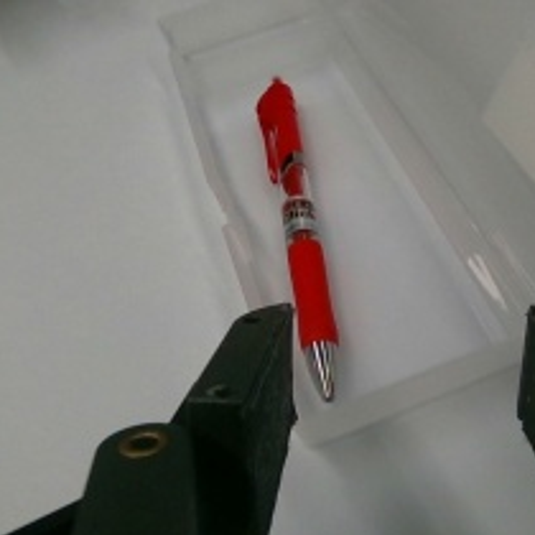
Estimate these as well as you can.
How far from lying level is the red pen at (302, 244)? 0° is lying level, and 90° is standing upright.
2 deg
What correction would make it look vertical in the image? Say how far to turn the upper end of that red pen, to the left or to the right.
turn it 10 deg right
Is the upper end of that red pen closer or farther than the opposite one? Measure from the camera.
farther
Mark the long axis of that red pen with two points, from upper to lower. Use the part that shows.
(273, 78) and (330, 400)
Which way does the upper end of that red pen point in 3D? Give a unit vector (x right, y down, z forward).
(-0.10, -0.80, 0.59)
